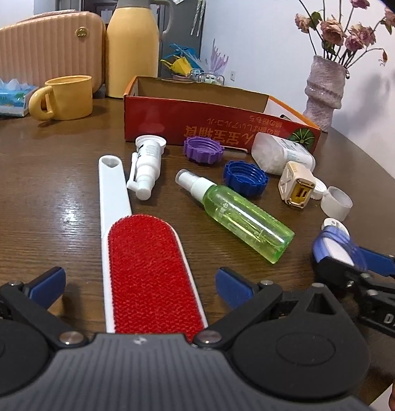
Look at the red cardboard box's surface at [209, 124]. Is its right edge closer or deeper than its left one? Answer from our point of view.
deeper

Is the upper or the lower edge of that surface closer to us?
upper

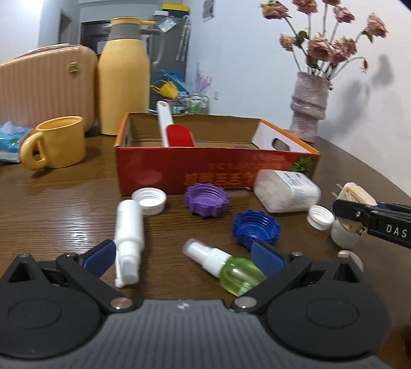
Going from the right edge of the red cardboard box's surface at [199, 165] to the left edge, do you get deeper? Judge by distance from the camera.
no

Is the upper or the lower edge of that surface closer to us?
upper

